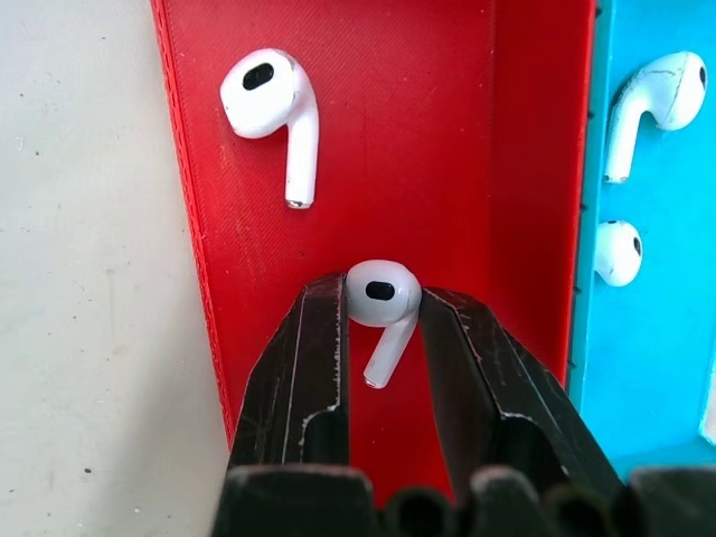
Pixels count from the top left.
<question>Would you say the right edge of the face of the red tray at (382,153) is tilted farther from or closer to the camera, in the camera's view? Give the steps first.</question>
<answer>Normal (right, down, forward): x=0.21, y=0.26, z=-0.94
Result: Farther</answer>
